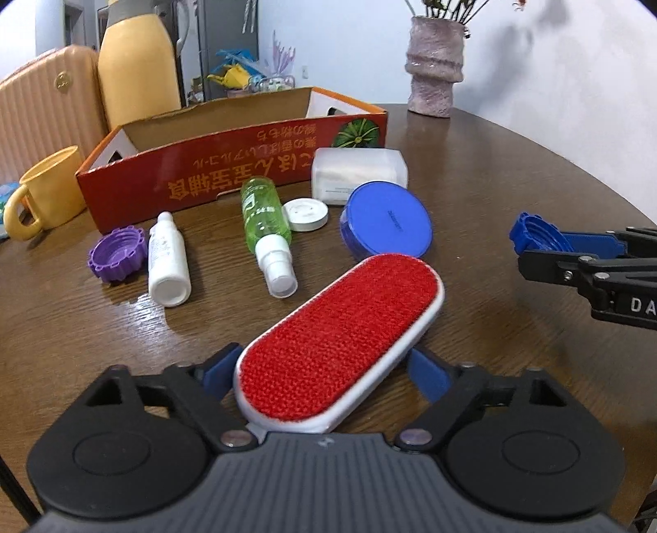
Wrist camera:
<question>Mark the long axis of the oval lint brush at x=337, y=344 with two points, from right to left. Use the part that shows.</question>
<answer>x=424, y=260 and x=246, y=422</answer>
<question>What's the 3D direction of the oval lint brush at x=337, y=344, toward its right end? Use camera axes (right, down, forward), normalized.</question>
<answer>[0.68, -0.49, 0.54]</answer>
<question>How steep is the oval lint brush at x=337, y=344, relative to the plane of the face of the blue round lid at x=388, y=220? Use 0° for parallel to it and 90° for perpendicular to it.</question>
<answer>8 deg</answer>
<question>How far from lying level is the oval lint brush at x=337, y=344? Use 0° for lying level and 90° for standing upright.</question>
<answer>1 deg</answer>
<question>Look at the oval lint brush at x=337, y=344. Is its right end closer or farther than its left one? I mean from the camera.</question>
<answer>farther</answer>
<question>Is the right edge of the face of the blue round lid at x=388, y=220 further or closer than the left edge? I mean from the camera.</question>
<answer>further</answer>
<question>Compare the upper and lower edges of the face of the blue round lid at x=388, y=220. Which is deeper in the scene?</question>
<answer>upper</answer>
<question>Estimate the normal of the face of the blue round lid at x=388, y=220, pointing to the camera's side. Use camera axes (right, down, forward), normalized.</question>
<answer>[0.23, -0.40, -0.89]</answer>
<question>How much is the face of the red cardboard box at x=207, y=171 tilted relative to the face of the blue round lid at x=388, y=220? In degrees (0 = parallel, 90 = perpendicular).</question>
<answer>65 deg</answer>
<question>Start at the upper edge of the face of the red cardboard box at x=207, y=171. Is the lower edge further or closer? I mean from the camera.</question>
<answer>further</answer>
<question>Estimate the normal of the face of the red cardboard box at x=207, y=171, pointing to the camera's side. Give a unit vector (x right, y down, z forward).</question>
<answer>[0.41, 0.64, -0.65]</answer>
